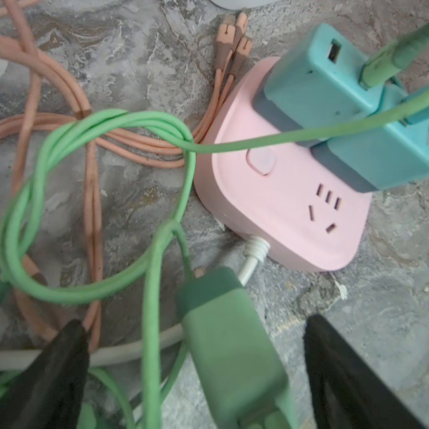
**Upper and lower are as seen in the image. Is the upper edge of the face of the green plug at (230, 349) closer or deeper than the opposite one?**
Deeper

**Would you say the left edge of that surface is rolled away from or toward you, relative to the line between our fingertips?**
Away

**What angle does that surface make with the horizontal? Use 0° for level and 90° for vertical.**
40°

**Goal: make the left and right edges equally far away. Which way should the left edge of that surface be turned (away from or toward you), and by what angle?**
Turn it 5° toward me

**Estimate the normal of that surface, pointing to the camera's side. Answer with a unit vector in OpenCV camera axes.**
[-0.12, -0.57, -0.81]

